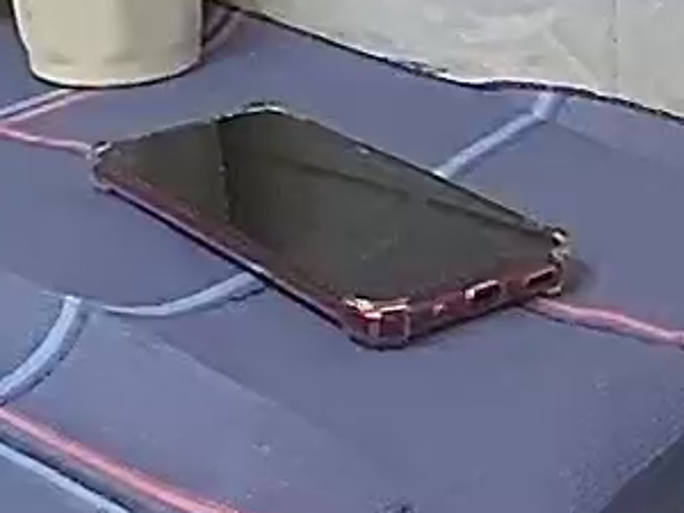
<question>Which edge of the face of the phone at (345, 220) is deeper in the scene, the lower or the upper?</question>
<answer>Upper.</answer>
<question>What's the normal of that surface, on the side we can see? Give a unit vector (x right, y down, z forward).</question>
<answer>(-0.02, -0.92, -0.39)</answer>
